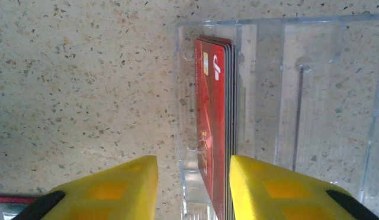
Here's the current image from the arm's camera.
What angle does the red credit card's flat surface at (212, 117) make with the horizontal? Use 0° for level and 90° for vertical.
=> 79 degrees
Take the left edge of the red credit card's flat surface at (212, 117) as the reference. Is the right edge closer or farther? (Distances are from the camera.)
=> closer
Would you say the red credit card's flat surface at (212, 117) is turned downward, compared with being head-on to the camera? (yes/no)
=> yes
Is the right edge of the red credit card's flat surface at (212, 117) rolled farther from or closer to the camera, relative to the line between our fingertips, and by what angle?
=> 78 degrees closer
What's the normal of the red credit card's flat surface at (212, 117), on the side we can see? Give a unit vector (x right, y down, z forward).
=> (-0.98, 0.09, -0.17)
